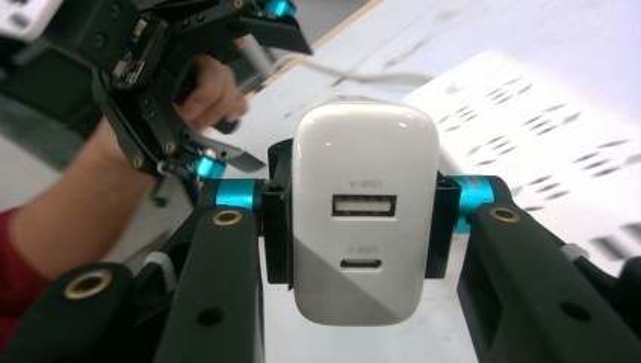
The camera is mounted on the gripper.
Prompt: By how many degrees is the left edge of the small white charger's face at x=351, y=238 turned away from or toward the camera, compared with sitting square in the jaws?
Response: 2 degrees away

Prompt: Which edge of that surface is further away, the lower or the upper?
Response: lower

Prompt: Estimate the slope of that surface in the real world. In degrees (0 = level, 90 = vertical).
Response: 62 degrees

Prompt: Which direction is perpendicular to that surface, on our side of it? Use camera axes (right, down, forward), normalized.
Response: x=-0.02, y=0.24, z=-0.97

